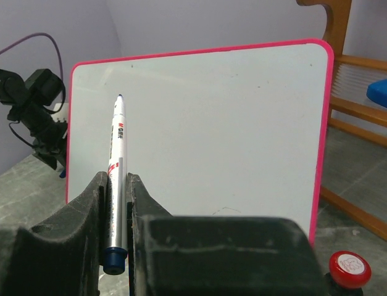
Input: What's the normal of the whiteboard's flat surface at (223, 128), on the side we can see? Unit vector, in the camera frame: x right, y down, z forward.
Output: (-0.31, 0.04, -0.95)
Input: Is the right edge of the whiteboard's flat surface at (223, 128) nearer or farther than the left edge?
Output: nearer
